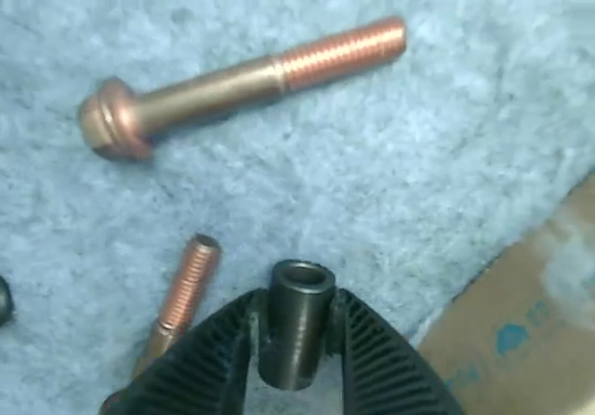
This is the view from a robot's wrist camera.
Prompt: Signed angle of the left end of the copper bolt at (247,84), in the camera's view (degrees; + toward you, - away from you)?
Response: -6

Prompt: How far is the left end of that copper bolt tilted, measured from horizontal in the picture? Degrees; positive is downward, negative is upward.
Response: 17

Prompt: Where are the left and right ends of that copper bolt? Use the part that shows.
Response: (83,134) and (406,35)

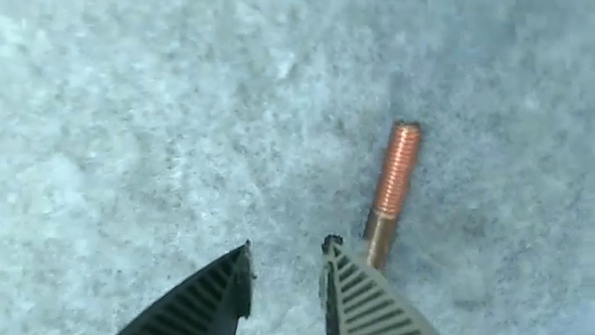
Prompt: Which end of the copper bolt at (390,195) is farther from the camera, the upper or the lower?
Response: The lower end

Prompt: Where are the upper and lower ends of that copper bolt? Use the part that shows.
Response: (410,121) and (371,266)

